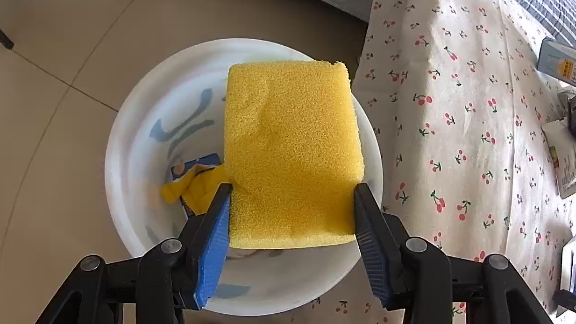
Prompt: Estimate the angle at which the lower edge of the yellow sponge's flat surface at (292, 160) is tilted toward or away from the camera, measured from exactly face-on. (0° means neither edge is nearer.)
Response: toward the camera by 13°

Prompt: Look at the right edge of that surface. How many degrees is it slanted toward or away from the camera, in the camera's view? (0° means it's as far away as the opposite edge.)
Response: away from the camera by 1°

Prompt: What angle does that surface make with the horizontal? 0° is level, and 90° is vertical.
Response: 13°

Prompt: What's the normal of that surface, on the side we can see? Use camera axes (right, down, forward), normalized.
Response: x=0.00, y=-0.21, z=-0.98

